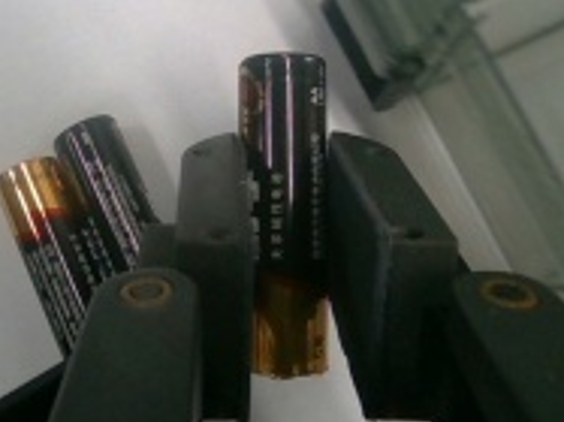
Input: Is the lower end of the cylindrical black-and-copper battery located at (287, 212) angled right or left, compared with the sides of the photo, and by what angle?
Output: Right by 2°
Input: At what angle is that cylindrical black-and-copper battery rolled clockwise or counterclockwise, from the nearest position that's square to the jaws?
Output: Counterclockwise by 2°
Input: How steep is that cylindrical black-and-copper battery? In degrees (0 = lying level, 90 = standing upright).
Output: 0°
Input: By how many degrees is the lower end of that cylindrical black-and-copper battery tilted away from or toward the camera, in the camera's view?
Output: Toward by 6°
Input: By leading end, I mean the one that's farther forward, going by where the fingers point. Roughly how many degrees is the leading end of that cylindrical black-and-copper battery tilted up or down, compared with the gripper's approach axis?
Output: Up by 61°
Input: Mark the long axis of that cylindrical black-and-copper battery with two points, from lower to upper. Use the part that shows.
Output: (292, 375) and (281, 54)
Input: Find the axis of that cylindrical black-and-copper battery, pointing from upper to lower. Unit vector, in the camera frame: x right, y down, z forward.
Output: x=0.03, y=0.99, z=-0.11
